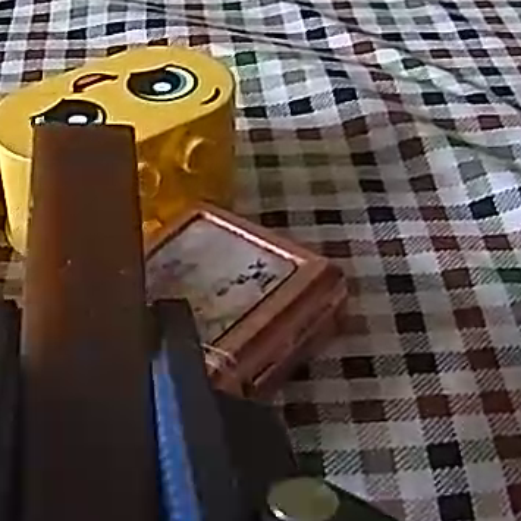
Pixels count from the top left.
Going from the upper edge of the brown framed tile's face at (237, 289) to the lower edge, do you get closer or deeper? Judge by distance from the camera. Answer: closer
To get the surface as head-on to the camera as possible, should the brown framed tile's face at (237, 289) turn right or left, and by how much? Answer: turn it right by 2 degrees
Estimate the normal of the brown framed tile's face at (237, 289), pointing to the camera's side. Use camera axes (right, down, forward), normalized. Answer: [-0.01, -0.74, -0.68]
